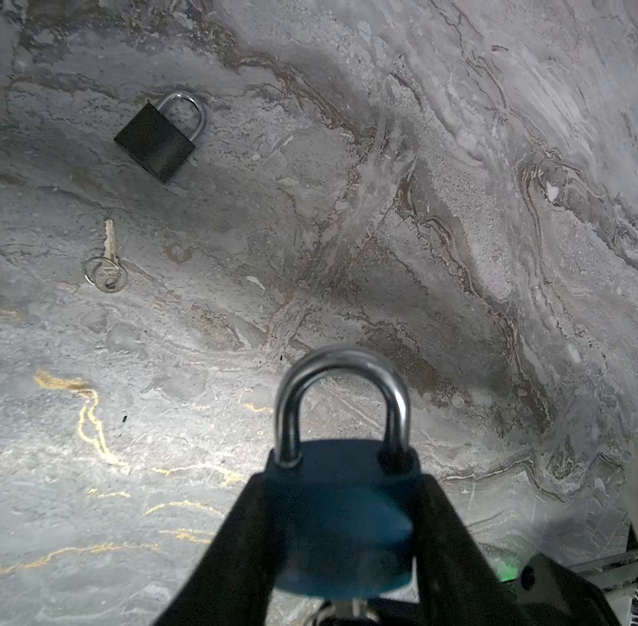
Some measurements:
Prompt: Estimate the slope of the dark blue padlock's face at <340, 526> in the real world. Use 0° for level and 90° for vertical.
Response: 26°

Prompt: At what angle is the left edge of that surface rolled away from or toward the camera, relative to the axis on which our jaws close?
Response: 0°

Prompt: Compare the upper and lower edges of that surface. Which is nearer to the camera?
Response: the upper edge

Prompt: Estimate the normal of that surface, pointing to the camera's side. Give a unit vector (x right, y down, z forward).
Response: (-0.06, 0.09, -0.99)

